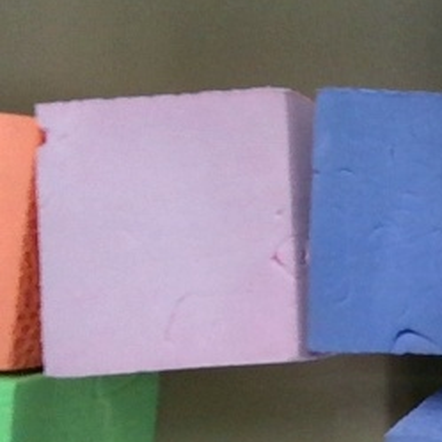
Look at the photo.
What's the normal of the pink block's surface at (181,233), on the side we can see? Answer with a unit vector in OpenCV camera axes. x=-0.48, y=-0.10, z=-0.87
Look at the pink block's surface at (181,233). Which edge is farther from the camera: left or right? Left
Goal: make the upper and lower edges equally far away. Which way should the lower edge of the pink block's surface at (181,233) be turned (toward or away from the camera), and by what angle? Turn it 5 degrees away from the camera
